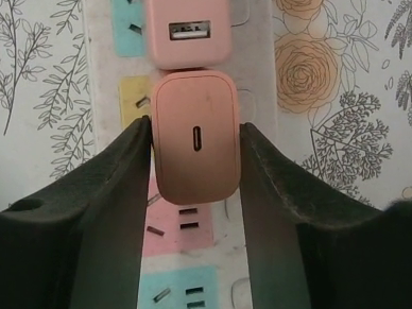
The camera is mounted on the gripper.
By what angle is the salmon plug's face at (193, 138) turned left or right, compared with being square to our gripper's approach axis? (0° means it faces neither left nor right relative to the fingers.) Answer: Right by 11°
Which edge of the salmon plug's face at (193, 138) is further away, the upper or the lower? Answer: Lower
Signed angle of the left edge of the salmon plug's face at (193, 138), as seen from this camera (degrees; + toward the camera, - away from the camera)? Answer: 7
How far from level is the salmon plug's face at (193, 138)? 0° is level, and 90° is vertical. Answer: 2°
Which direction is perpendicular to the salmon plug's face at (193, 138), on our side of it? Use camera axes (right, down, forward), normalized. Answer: x=0.15, y=0.28, z=-0.95
